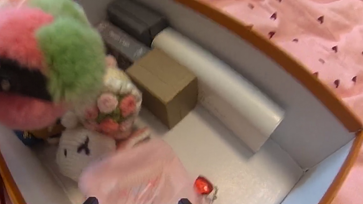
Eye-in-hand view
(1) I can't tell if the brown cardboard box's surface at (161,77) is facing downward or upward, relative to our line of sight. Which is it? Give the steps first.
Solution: Normal (right, down, forward): (0.01, -0.52, -0.85)
Result: upward
